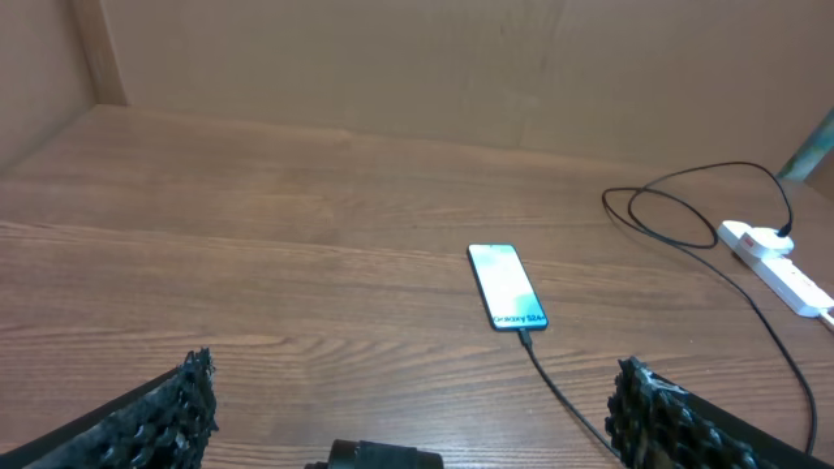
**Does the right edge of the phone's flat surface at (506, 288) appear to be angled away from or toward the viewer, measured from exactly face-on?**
away from the viewer

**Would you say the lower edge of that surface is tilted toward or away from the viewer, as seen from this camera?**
toward the viewer

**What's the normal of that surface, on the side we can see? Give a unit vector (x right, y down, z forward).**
[0.13, -0.77, -0.63]

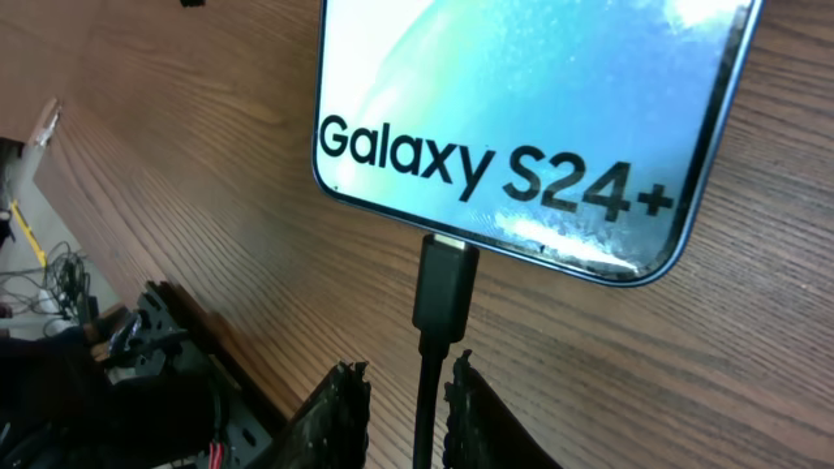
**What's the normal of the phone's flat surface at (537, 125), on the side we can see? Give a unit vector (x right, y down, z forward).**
[-0.52, 0.19, -0.83]

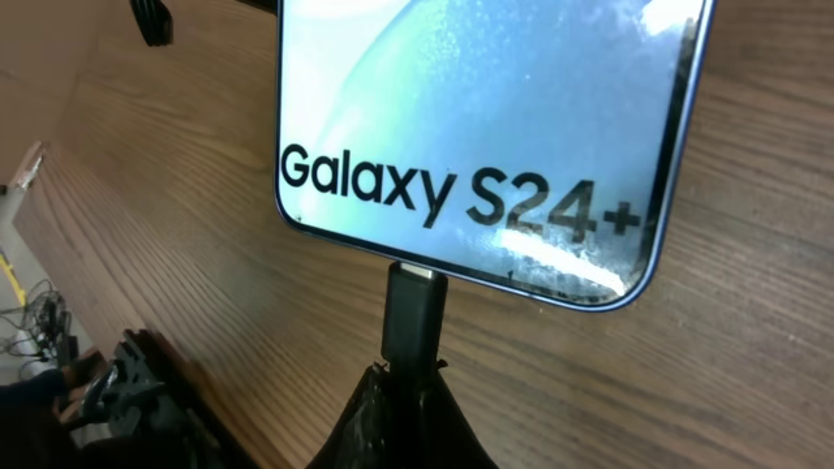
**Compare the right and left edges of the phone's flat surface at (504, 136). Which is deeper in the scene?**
the left edge

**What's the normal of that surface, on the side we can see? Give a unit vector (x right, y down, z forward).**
[-0.35, 0.19, -0.92]

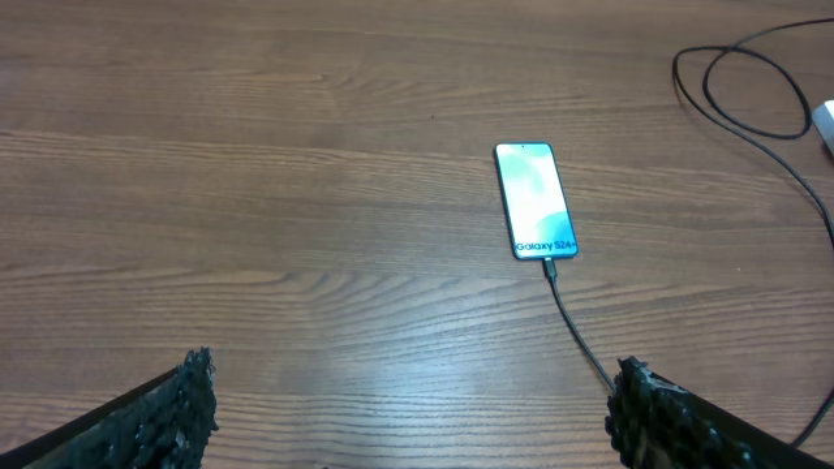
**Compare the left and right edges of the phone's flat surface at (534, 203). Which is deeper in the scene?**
the right edge

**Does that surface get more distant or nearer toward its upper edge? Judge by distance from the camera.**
more distant

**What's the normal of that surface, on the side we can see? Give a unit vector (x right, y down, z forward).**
[0.07, -0.43, -0.90]

